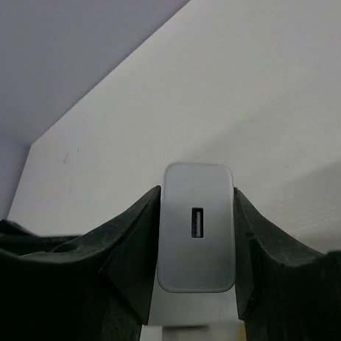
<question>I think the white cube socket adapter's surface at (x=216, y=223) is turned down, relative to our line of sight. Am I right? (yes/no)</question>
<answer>No</answer>
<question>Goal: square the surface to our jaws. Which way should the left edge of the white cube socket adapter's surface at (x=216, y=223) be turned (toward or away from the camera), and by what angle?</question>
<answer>Turn it 5 deg away from the camera</answer>
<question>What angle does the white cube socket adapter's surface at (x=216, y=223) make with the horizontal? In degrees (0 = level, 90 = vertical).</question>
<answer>44 deg</answer>
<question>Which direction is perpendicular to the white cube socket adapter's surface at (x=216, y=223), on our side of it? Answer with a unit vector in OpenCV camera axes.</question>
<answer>x=-0.03, y=-0.40, z=-0.92</answer>
